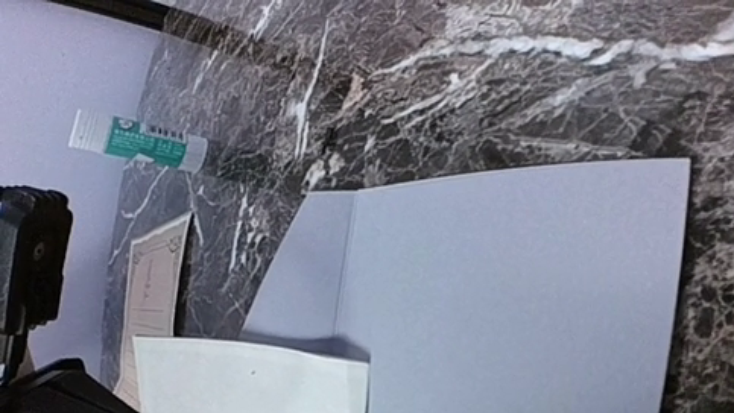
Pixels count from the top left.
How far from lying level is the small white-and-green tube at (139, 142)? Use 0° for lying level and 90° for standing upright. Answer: 89 degrees
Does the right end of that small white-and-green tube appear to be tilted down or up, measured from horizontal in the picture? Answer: down
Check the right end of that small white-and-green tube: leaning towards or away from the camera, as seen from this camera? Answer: away
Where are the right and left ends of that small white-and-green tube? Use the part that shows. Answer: (204, 158) and (73, 127)
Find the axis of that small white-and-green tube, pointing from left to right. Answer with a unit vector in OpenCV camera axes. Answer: (0.78, 0.25, 0.58)
